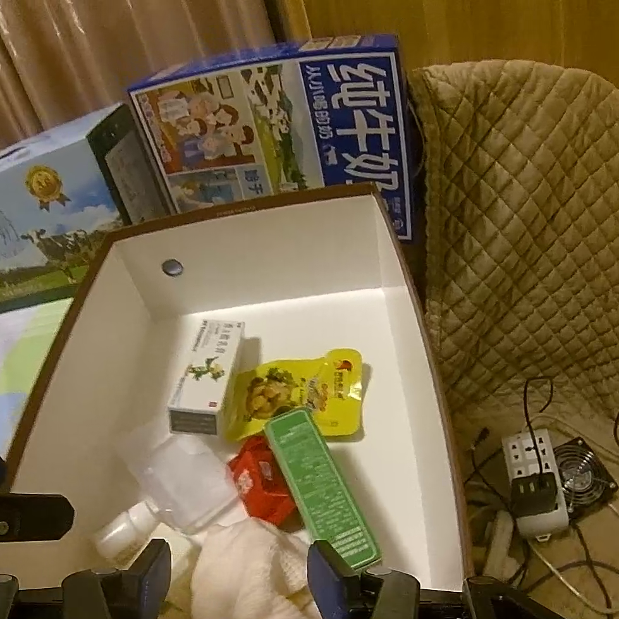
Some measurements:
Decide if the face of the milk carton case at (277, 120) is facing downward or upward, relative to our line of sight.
Down.
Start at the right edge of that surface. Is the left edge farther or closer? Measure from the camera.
Farther.
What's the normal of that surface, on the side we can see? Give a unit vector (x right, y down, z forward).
[-0.20, 0.65, -0.74]
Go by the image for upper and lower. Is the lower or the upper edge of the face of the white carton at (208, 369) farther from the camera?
Upper.
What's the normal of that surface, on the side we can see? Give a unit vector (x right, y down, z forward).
[0.07, -0.88, -0.47]
